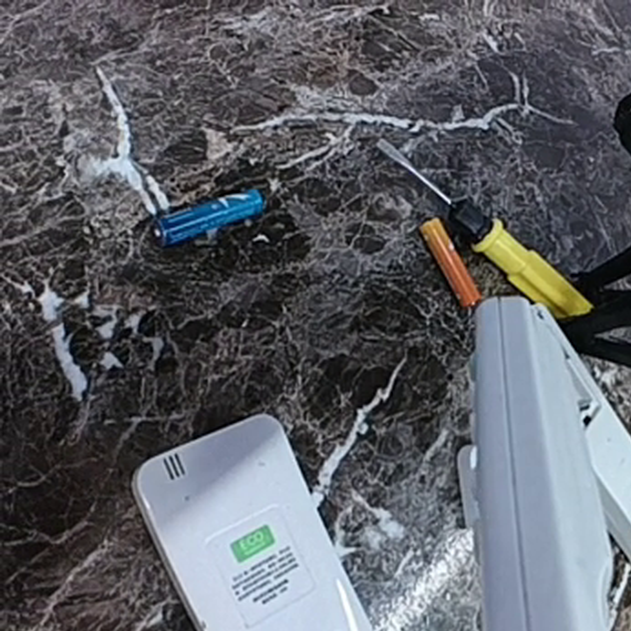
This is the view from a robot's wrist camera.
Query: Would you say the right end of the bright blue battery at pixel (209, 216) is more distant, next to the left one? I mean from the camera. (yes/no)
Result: yes
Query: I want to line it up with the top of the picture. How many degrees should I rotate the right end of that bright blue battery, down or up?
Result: turn it down by 18°
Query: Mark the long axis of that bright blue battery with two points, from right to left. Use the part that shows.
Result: (263, 199) and (156, 235)
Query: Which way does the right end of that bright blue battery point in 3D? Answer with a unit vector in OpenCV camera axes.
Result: (0.81, -0.34, 0.47)
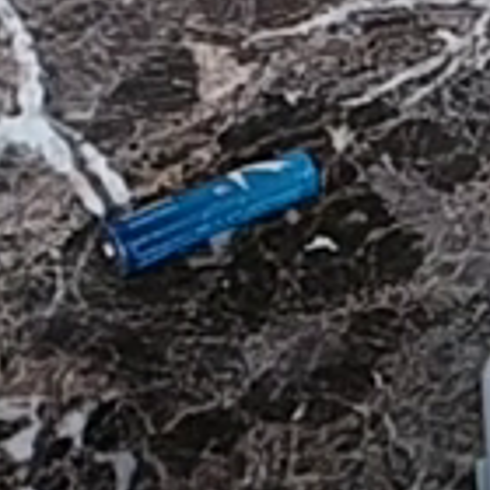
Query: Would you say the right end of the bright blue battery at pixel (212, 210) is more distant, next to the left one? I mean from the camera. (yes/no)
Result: yes
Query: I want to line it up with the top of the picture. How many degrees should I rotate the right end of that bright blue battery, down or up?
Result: turn it down by 23°
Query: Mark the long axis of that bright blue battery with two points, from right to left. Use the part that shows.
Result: (316, 166) and (109, 256)
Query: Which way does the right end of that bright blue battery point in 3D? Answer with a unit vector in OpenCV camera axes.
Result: (0.86, -0.36, 0.37)
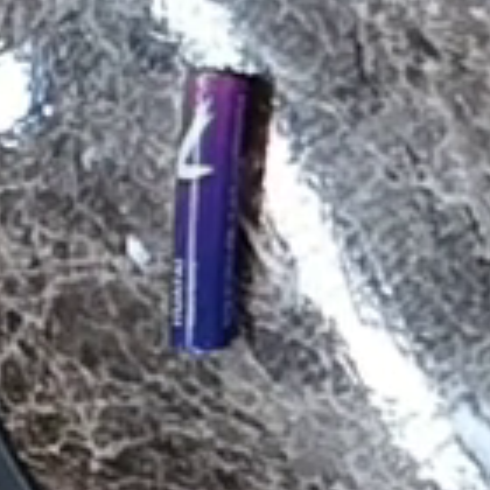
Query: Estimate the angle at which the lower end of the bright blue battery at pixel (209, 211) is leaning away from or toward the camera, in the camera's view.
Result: away from the camera by 4°
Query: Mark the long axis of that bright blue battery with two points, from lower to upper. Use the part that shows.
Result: (205, 351) and (220, 71)
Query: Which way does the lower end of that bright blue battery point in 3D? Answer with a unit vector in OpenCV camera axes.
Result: (-0.03, 1.00, 0.09)
